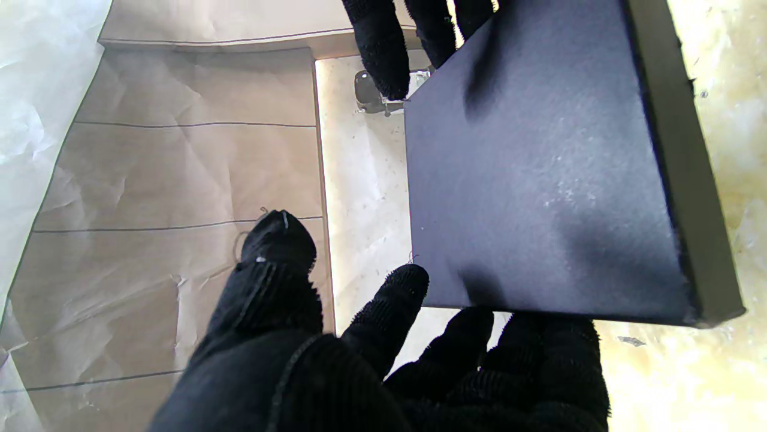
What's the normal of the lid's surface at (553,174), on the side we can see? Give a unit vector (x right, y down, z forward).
[-0.88, 0.02, -0.47]
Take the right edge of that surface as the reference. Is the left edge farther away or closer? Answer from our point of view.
farther away
